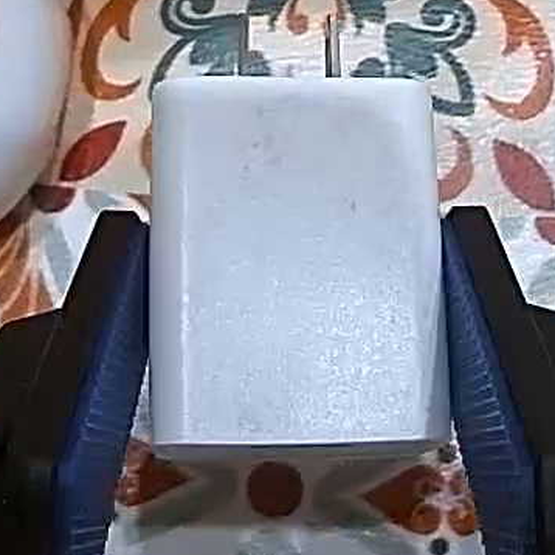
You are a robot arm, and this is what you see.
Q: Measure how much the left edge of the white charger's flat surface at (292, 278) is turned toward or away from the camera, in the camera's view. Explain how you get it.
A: Normal (right, down, forward): (0.01, -0.04, -1.00)
Result: Toward the camera by 1°
